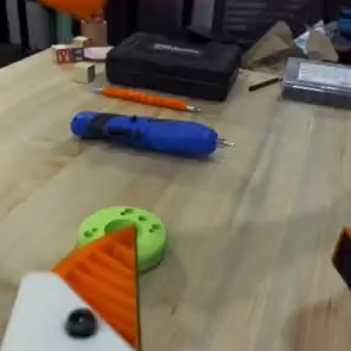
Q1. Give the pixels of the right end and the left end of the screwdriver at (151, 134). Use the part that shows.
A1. (231, 147) and (71, 121)

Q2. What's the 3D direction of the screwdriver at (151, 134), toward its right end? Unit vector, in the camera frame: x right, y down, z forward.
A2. (0.97, 0.18, -0.16)

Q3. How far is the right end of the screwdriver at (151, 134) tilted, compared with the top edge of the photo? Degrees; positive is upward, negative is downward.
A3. -9

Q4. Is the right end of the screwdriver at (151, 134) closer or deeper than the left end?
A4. closer

